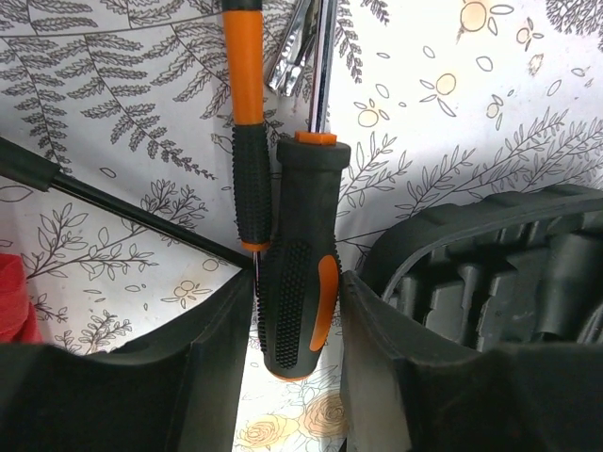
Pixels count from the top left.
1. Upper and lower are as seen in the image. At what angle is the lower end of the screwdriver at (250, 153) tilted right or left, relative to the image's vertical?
Right by 3°.
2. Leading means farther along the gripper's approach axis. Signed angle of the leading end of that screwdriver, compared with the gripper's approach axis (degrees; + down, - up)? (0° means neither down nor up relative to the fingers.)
-67
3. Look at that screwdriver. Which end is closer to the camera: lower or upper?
The upper end.
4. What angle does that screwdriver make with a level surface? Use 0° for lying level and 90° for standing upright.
2°.
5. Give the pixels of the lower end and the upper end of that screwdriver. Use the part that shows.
(257, 286) and (242, 0)
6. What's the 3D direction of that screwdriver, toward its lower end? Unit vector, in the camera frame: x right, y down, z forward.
(-0.01, 0.90, 0.44)
